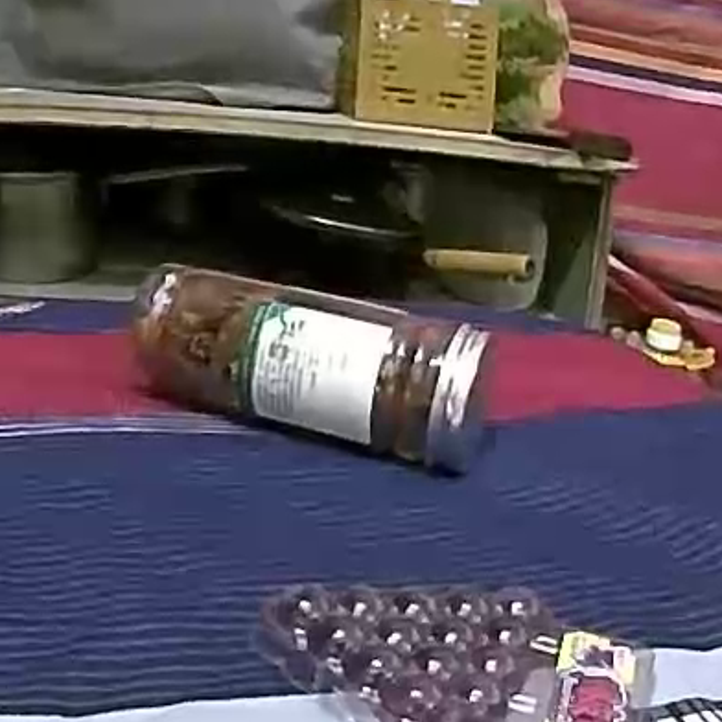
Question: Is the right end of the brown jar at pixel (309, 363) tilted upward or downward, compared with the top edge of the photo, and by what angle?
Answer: Downward by 14 degrees

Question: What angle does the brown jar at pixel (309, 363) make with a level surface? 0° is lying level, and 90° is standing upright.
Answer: 0 degrees

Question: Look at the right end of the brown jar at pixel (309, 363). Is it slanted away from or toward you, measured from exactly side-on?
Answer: Toward me

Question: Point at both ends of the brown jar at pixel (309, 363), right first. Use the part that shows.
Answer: (485, 409) and (131, 320)

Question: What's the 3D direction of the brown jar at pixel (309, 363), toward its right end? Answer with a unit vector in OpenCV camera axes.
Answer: [0.92, 0.22, -0.31]

